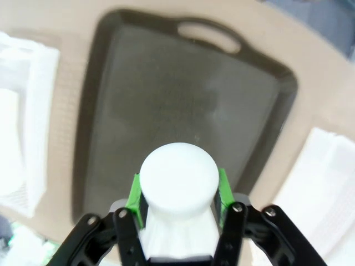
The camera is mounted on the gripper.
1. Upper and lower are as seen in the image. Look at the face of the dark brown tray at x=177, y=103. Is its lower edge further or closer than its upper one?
Further.
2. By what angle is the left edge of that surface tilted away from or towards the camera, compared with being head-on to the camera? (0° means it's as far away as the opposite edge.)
2 deg towards.
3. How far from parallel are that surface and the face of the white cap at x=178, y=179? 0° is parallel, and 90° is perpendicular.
61 deg.
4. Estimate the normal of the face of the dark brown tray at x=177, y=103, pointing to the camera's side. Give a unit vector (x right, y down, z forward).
x=0.03, y=0.35, z=-0.93
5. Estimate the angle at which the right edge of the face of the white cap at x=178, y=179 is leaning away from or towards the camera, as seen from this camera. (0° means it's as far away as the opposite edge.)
1 deg away.
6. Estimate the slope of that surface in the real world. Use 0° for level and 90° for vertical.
60 deg.
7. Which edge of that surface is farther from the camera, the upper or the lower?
Upper.
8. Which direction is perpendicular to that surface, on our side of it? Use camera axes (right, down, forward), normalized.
x=0.02, y=-0.64, z=-0.77
